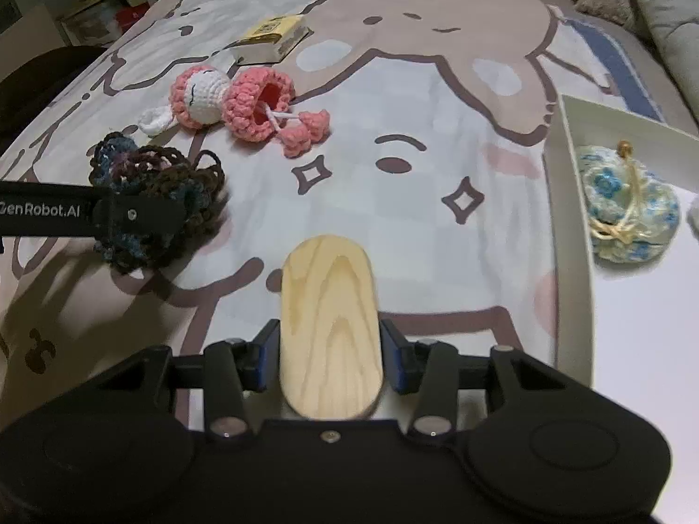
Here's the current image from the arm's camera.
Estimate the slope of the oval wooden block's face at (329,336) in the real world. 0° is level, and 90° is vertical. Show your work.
Normal (right, down, forward): [0.00, -0.53, -0.85]
Up: [-0.06, -0.47, -0.88]
Result: 5°.
